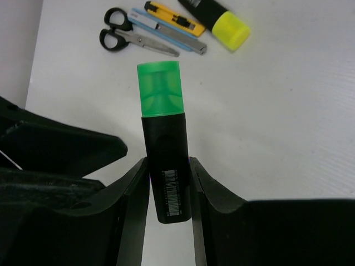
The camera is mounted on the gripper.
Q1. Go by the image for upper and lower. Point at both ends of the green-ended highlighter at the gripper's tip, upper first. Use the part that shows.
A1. (160, 61) and (172, 223)

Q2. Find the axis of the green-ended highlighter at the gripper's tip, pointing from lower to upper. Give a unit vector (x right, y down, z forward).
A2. [-0.07, -0.98, -0.18]

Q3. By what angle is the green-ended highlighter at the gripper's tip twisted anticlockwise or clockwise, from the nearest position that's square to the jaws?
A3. Anticlockwise by 4 deg.

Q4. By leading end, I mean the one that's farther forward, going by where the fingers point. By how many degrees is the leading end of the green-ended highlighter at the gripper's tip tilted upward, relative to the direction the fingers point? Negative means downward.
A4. 50

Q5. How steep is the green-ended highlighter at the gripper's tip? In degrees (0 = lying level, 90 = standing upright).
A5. 10 deg.

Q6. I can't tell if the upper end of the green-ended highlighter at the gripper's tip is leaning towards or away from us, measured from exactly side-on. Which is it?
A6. Towards.

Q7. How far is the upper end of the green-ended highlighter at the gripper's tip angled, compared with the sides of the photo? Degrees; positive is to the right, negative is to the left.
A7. -4

